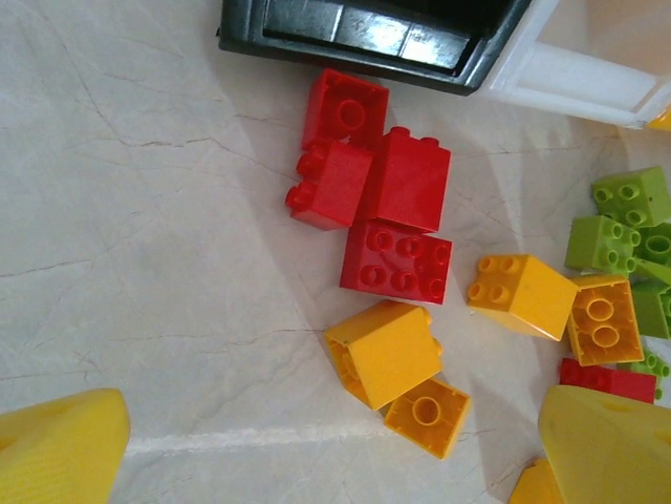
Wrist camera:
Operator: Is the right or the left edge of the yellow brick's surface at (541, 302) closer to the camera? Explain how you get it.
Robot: Normal (right, down, forward): x=0.35, y=-0.01, z=-0.93
Result: left
